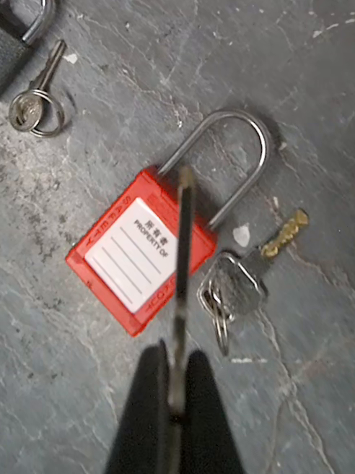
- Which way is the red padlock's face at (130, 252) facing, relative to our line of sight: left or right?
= left
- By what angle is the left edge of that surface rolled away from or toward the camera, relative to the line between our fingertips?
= 8 degrees away
